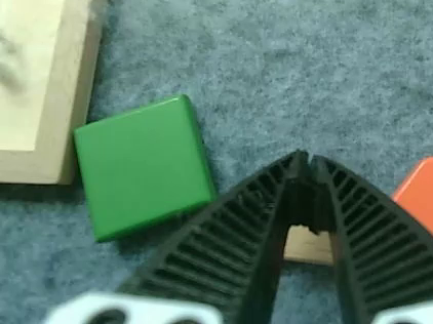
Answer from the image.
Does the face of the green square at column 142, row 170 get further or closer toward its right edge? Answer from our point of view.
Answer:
Closer
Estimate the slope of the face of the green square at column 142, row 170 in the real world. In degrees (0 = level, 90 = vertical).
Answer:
1 deg
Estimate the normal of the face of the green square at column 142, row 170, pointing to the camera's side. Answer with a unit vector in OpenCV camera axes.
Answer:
x=-0.27, y=-0.09, z=-0.96
